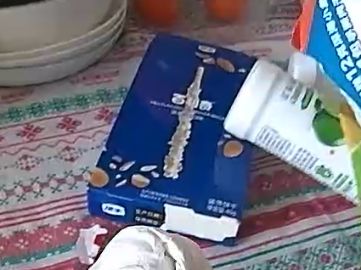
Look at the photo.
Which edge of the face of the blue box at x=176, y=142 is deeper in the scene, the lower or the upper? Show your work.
Normal (right, down, forward): (0.11, -0.74, -0.67)
Result: upper

